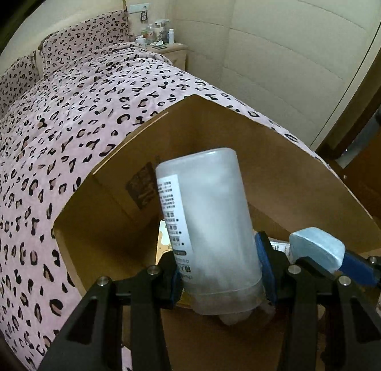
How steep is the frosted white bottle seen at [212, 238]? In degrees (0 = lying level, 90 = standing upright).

31 deg

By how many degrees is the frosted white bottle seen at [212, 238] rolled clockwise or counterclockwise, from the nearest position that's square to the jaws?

12 deg counterclockwise

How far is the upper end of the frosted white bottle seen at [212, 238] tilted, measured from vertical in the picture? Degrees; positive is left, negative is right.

13

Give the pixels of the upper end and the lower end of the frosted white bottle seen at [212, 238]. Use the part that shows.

[194, 152] and [233, 322]

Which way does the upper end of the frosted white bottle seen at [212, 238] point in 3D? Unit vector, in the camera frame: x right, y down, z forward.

x=-0.19, y=-0.98, z=0.02

